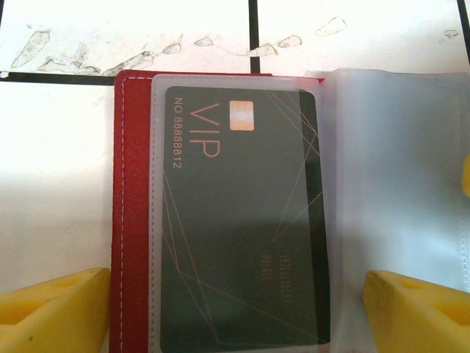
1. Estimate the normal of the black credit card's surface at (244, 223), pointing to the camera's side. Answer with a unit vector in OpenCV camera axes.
(0.11, -0.19, -0.98)
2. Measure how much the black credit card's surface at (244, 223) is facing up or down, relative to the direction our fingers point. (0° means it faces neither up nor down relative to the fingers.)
37 deg up.
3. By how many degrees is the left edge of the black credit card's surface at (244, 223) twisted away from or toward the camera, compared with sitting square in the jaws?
7 deg toward.
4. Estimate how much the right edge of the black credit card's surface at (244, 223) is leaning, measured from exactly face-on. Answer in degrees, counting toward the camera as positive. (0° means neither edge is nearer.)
-8
